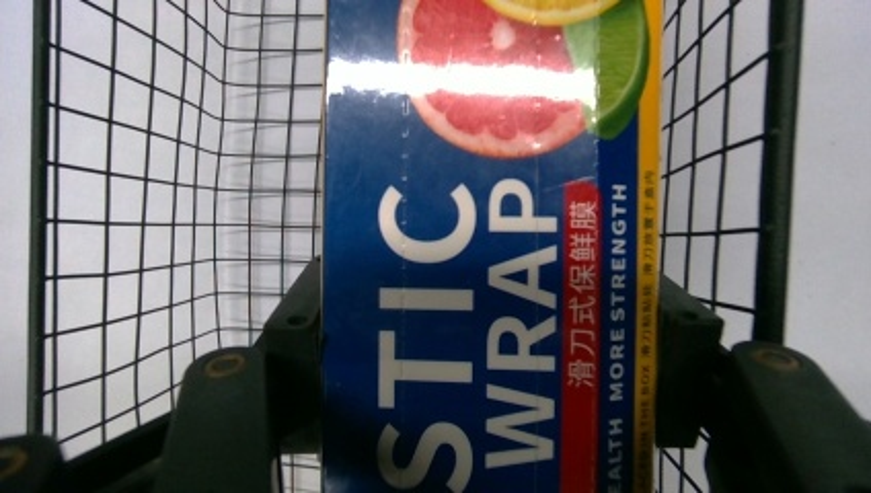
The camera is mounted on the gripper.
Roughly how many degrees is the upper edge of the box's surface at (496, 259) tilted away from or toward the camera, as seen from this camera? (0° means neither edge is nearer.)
3 degrees toward
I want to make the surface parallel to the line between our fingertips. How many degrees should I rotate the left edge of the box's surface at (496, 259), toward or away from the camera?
turn it 2 degrees toward the camera
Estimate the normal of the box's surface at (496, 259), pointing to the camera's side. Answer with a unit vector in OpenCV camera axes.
[-0.03, 0.02, -1.00]
